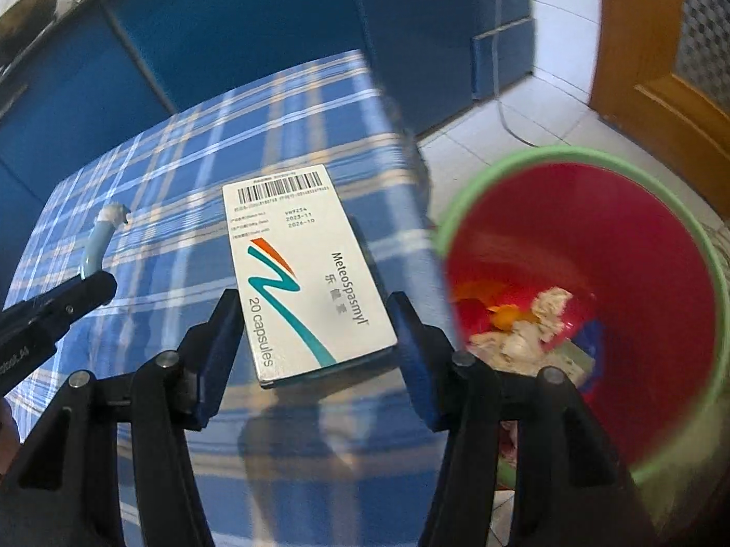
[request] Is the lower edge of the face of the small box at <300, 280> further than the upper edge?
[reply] no
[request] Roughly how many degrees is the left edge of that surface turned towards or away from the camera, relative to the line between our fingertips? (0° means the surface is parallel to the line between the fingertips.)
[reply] 4° away
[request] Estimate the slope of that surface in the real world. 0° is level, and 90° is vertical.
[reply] 15°
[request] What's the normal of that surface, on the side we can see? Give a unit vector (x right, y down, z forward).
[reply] (0.07, -0.47, -0.88)
